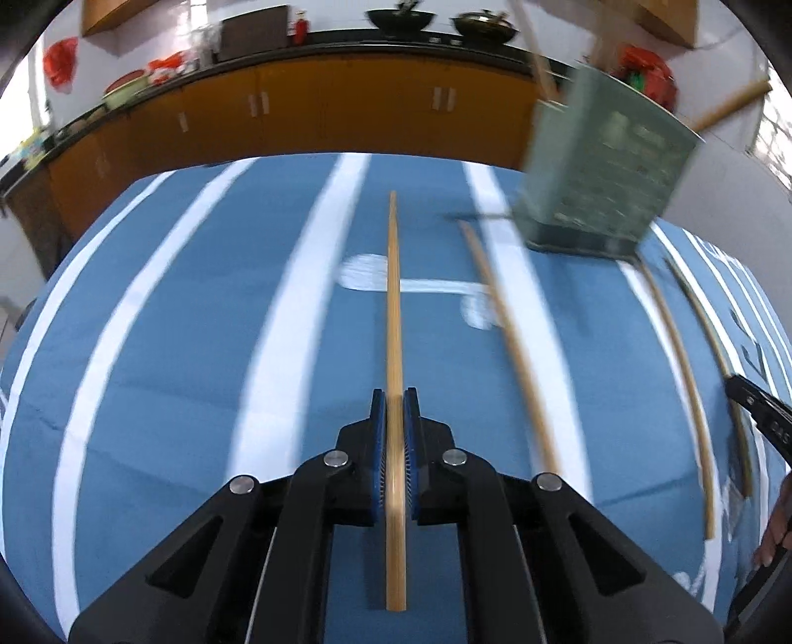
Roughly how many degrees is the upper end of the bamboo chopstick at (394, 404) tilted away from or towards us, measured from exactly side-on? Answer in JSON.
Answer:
{"direction": "away", "degrees": 42}
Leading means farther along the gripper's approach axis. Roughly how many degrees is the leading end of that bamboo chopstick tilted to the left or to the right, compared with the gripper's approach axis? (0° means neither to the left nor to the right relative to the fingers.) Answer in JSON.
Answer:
{"direction": "left", "degrees": 1}
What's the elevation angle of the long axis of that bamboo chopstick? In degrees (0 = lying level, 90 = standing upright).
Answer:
2°
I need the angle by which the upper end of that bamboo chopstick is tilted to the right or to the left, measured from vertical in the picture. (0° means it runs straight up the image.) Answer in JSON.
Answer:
{"direction": "left", "degrees": 1}
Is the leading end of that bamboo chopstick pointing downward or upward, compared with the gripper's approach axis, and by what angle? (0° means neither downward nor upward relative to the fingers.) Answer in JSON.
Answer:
{"direction": "up", "degrees": 35}
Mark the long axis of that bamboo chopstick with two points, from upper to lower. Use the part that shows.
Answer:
(392, 191) and (397, 612)
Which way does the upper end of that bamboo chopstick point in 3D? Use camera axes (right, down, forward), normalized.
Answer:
(-0.01, -0.77, 0.64)
